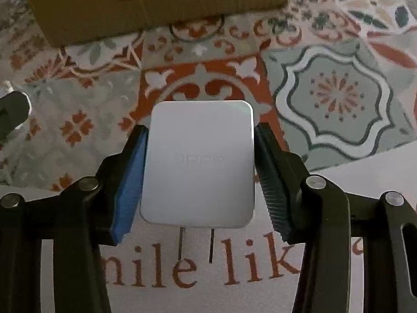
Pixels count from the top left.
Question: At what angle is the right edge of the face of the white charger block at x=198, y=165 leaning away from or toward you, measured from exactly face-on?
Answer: toward by 7 degrees

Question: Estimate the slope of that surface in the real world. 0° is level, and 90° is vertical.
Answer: 7 degrees

